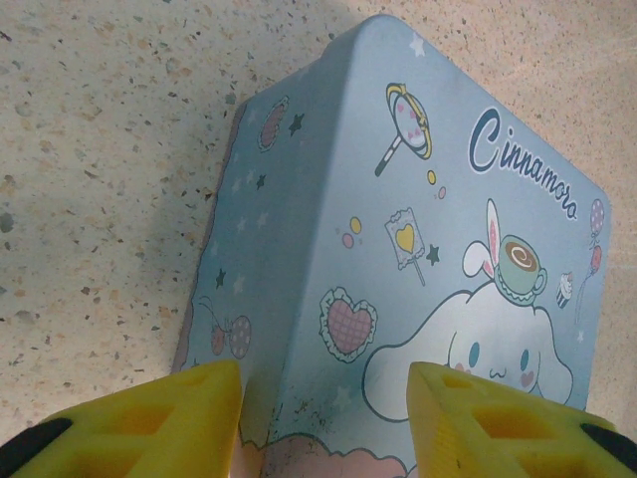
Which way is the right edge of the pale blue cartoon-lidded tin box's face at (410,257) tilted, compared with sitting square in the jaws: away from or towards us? away from us
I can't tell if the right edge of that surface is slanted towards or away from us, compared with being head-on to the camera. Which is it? away from us
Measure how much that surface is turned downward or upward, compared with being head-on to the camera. 4 deg downward
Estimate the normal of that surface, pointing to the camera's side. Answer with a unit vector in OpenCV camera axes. (0.56, 0.02, -0.83)
